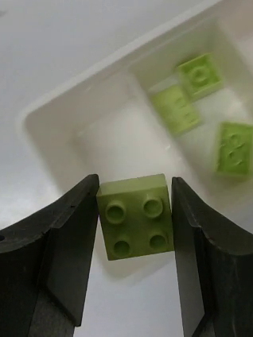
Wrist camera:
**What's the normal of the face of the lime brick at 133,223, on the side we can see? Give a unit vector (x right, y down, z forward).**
[-0.03, 0.22, -0.97]

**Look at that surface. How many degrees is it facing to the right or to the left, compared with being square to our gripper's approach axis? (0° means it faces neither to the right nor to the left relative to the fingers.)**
3° to the right

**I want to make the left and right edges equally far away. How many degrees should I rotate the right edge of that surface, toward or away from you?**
Turn it 1° away from me

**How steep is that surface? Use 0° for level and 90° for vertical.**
17°

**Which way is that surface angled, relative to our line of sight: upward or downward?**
Downward

